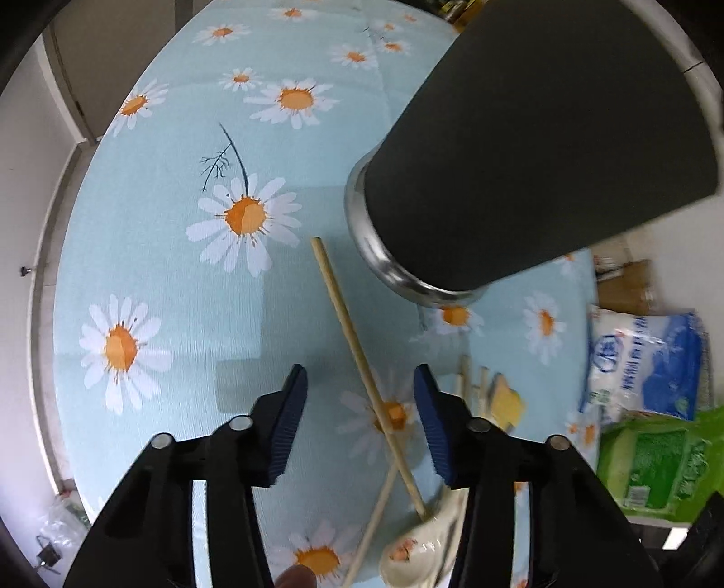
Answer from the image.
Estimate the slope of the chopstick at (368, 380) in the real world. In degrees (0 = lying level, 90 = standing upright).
1 degree

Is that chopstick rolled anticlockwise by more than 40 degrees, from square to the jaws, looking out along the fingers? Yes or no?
no

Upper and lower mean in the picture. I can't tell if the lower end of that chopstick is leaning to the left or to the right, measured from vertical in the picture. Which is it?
to the right

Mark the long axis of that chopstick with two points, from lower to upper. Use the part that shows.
(425, 519) and (314, 237)

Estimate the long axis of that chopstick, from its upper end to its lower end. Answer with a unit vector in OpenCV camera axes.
[0.35, 0.93, -0.08]

